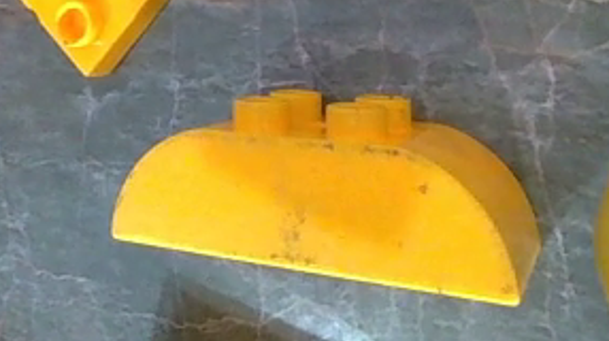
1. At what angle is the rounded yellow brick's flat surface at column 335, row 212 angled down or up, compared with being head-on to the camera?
Down by 12 degrees
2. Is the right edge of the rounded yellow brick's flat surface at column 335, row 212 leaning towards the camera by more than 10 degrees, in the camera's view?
Yes
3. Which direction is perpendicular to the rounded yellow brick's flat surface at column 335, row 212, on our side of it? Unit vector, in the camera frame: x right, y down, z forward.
x=-0.34, y=0.15, z=-0.93
